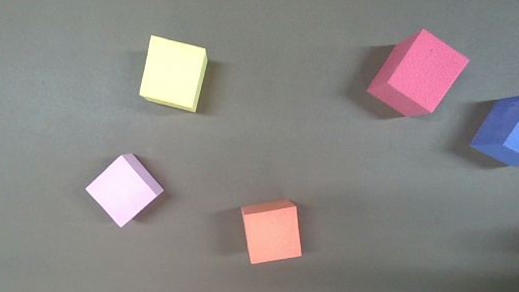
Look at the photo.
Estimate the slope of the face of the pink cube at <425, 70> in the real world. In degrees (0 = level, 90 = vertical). 0 degrees.
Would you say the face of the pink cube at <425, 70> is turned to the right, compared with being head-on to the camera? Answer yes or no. Yes.
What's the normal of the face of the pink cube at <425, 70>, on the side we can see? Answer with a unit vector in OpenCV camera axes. x=0.09, y=0.01, z=-1.00
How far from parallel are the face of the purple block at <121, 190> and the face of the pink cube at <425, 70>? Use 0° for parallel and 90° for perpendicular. 0 degrees.
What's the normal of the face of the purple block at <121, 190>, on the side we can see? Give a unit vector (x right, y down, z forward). x=0.10, y=0.00, z=-1.00
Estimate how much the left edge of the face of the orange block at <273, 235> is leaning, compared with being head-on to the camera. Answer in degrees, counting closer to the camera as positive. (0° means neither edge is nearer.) 8
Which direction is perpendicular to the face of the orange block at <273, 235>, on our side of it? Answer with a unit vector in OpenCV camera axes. x=0.10, y=0.00, z=-0.99
